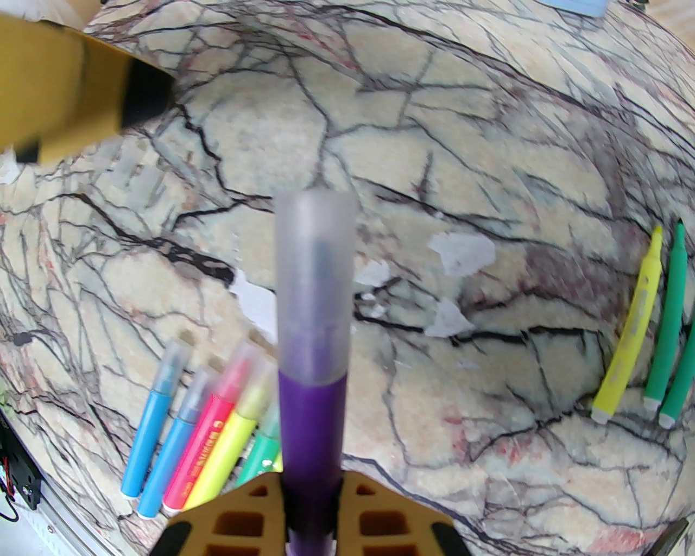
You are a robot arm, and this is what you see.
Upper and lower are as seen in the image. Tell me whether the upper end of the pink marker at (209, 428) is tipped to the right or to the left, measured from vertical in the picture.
To the right.
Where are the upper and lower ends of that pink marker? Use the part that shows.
(252, 342) and (169, 511)
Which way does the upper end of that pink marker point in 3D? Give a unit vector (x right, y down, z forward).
(0.46, -0.88, 0.08)
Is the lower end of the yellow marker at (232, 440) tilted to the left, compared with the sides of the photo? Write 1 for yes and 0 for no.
1
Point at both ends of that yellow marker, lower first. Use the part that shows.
(192, 514) and (273, 362)
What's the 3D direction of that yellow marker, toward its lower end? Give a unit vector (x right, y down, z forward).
(-0.46, 0.88, -0.09)
